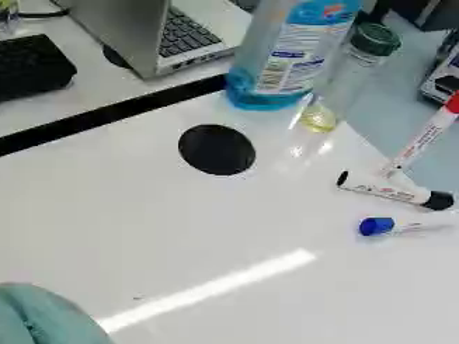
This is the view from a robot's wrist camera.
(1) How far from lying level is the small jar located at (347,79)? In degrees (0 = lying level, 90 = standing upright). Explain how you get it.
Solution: Ends: upper (384,26); lower (312,128)
Axis, lower to upper (right, down, forward): x=0.35, y=-0.70, z=-0.63
Up: x=0.38, y=-0.73, z=-0.57
Result: 85°
